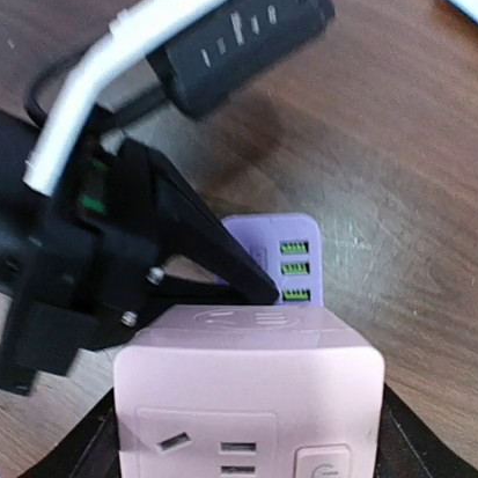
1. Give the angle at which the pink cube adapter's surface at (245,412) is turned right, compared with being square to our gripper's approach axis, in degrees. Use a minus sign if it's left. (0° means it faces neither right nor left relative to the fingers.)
-1
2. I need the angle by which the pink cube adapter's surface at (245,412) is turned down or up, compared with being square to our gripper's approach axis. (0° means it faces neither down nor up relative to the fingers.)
31 degrees up.
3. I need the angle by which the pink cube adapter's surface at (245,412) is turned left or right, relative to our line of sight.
1 degree left.
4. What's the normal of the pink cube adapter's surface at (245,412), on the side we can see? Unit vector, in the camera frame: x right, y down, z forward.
(-0.03, -0.02, -1.00)
